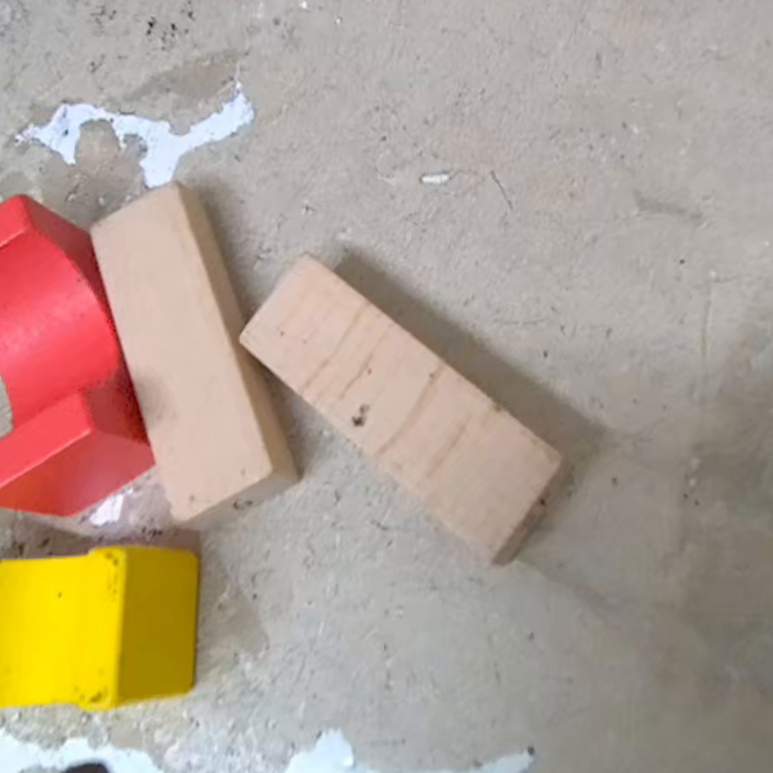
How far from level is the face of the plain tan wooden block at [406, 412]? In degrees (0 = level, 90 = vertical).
1 degree
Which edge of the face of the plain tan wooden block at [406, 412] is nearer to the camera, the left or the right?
right
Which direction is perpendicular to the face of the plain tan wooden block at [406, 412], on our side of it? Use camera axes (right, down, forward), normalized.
x=-0.33, y=-0.22, z=-0.92
